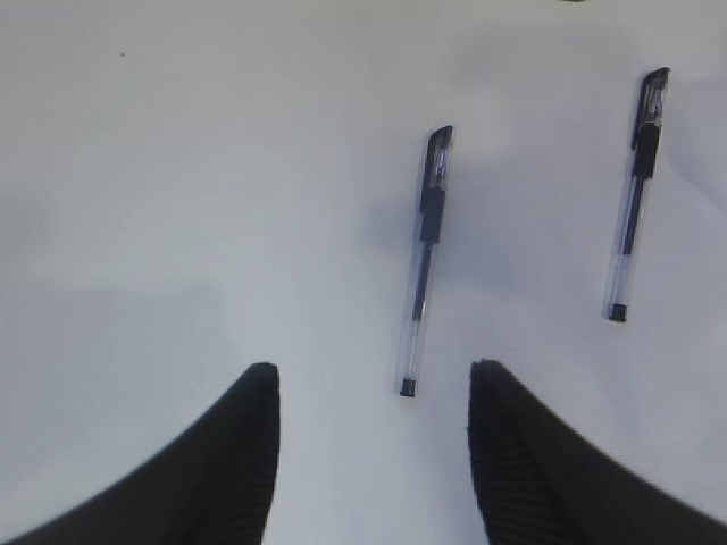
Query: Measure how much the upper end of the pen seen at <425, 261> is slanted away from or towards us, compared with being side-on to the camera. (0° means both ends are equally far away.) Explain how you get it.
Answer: Ends: upper <442, 125>; lower <409, 397>
Axis, lower to upper (right, down, forward): [0.13, -0.99, 0.11]
Result: 8 degrees away
